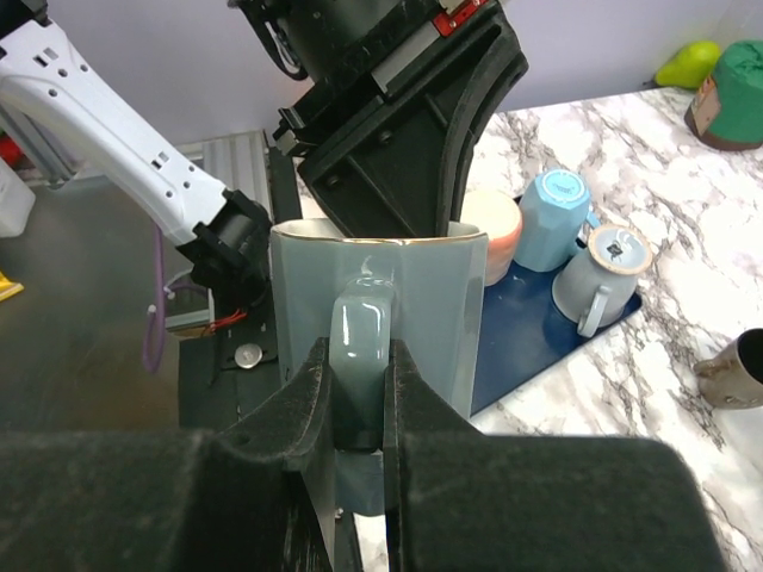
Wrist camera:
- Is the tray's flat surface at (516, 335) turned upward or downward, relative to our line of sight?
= upward
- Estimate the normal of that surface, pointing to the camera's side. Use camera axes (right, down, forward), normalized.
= (-0.01, -0.55, -0.84)
